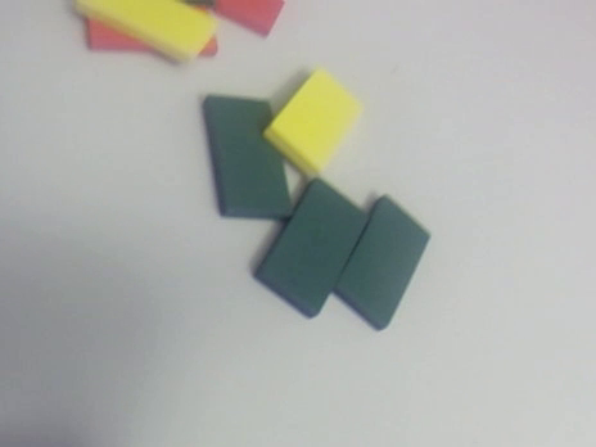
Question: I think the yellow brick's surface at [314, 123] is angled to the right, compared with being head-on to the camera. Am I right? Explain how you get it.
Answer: Normal (right, down, forward): (0.52, -0.39, -0.77)
Result: yes

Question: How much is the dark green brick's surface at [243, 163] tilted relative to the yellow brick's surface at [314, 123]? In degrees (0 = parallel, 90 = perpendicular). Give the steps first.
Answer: Normal (right, down, forward): (0.40, -0.39, -0.83)
Other normal: (0.52, -0.39, -0.77)
Result: 8 degrees

